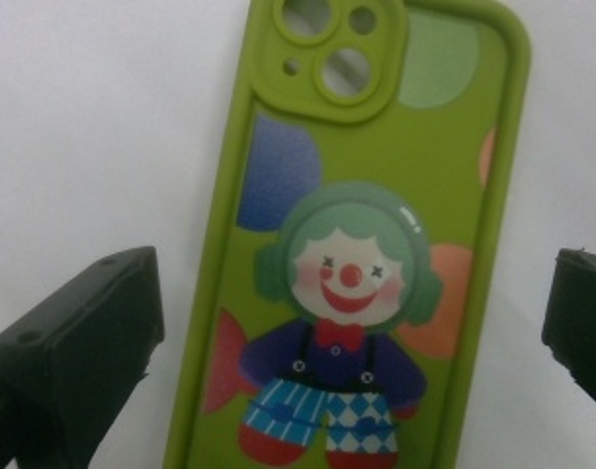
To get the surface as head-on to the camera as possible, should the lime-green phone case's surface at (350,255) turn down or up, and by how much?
Turn it up by 4 deg.

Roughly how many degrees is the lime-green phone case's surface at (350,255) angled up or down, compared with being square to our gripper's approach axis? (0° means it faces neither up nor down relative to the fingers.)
Up by 16 deg.

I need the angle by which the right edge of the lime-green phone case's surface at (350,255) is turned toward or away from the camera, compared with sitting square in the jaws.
Away from the camera by 2 deg.

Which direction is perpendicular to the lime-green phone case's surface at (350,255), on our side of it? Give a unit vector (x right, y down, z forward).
x=0.01, y=0.03, z=-1.00

